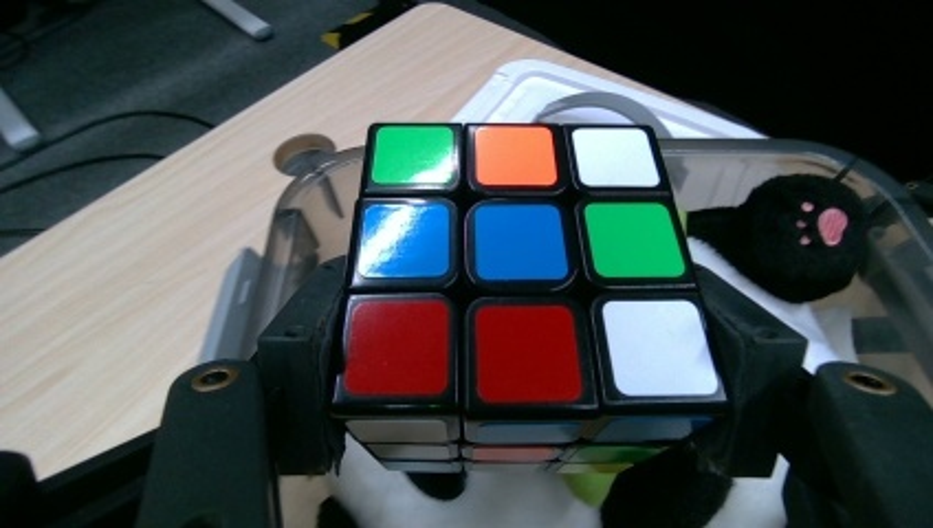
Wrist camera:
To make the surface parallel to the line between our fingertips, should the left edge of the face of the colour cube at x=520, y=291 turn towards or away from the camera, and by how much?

turn it 1° towards the camera

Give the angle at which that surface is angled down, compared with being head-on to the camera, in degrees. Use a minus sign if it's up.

-27

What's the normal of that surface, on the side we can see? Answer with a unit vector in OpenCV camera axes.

(-0.02, -0.51, -0.86)

